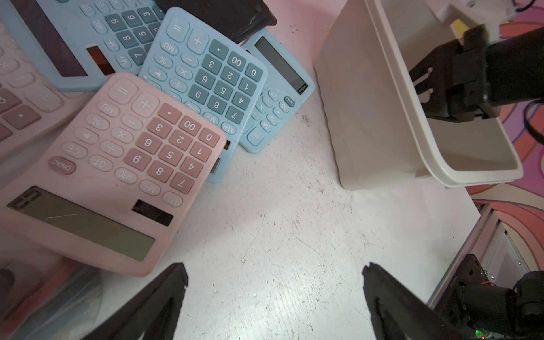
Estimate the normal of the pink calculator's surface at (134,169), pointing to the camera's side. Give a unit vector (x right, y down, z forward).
x=0.36, y=-0.19, z=-0.92

